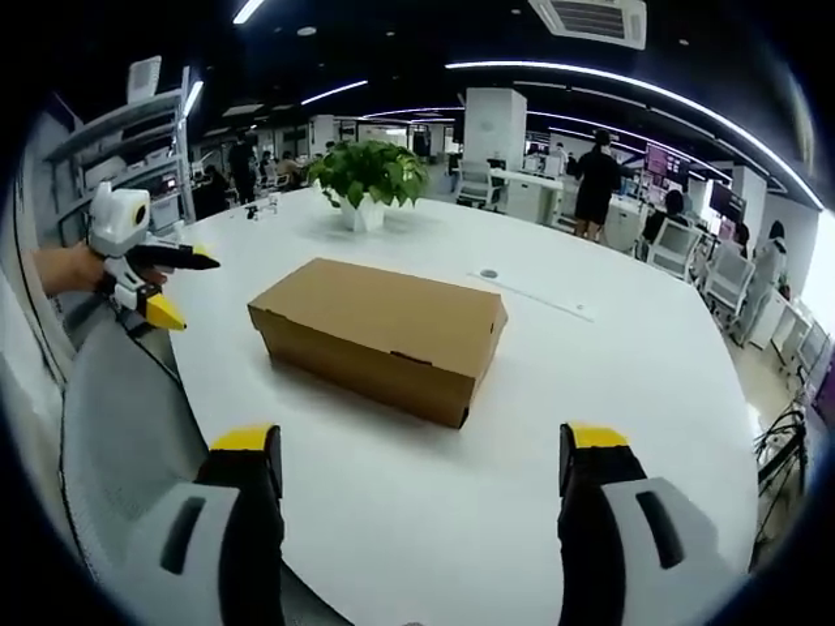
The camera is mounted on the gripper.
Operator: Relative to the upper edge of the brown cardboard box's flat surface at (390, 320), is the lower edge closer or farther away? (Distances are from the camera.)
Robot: Closer
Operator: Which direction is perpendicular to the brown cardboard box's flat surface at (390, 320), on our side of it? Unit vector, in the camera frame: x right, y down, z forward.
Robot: [0.01, -0.82, -0.58]
